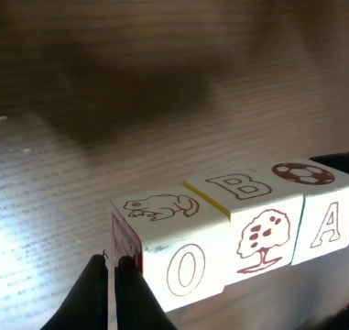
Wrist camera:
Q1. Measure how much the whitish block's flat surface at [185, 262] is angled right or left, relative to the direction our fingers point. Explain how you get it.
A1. Normal (right, down, forward): x=0.49, y=0.28, z=-0.82
Fingers: x=-0.18, y=-0.44, z=0.88
Result: 19° right.

